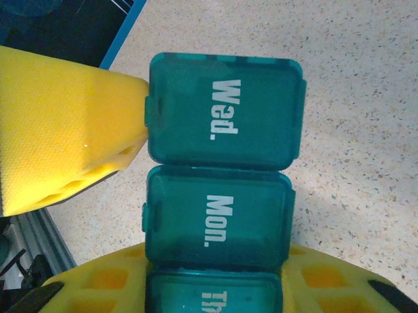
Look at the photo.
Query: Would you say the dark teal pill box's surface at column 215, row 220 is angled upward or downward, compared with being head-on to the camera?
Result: Down
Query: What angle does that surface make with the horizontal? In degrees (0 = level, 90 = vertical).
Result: 41°
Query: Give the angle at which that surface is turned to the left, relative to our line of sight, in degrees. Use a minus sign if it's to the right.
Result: 1
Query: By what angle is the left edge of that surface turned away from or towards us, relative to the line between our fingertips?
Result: 2° away
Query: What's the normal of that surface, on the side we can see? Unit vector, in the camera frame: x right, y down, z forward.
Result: [-0.04, 0.08, -1.00]
